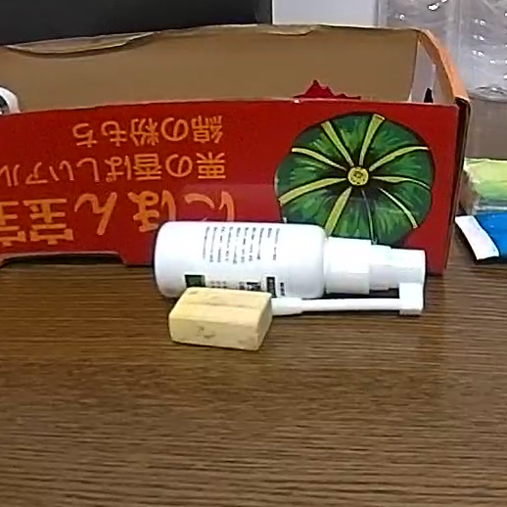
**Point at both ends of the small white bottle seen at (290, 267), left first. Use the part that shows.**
(154, 245) and (425, 292)

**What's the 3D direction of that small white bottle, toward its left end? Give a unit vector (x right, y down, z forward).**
(-0.99, -0.17, 0.03)

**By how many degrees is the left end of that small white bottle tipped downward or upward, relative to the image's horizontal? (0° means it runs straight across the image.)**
10 deg upward

